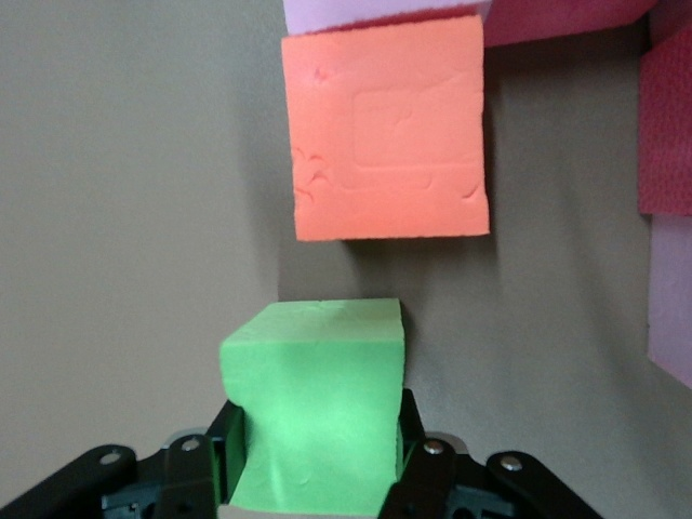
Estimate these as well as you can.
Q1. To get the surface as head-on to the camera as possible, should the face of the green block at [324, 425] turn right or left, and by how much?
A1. turn it right by 9°

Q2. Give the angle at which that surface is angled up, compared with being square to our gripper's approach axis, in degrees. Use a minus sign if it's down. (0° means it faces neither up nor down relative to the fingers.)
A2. -2

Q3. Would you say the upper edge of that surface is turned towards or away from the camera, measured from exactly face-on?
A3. towards the camera

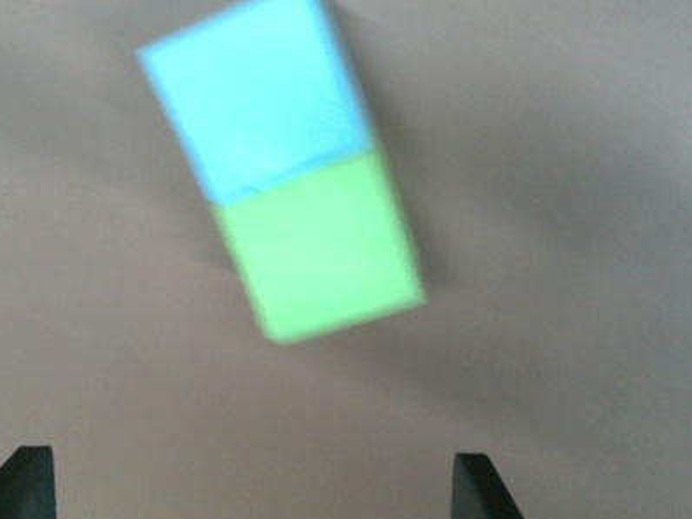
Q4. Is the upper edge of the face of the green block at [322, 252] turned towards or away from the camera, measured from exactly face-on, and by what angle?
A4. towards the camera by 20°

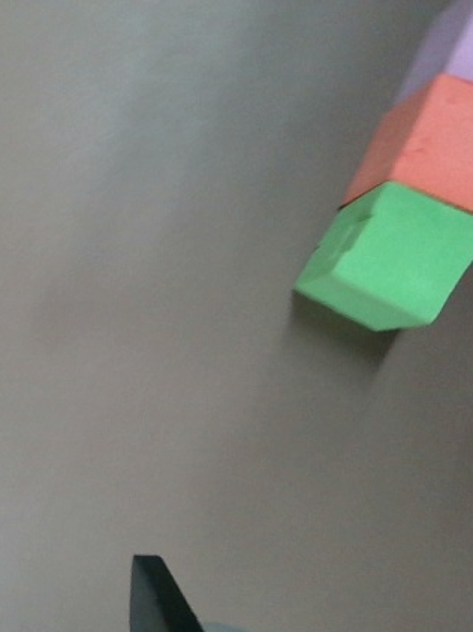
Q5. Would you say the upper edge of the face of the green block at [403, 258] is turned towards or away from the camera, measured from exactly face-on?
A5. away from the camera

